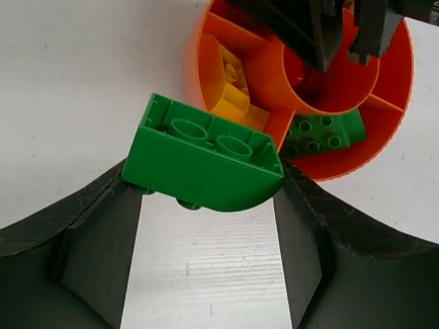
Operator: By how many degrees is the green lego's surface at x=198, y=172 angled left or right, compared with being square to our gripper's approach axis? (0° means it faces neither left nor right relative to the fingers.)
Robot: right by 1°
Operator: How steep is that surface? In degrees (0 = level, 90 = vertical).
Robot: 26°
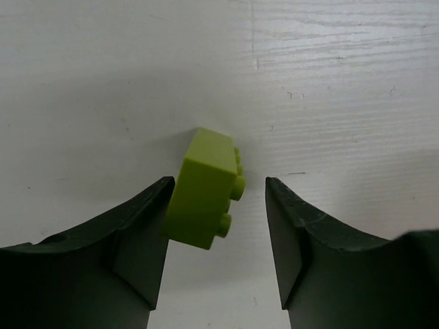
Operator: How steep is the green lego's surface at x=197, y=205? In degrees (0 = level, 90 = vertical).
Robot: 5°
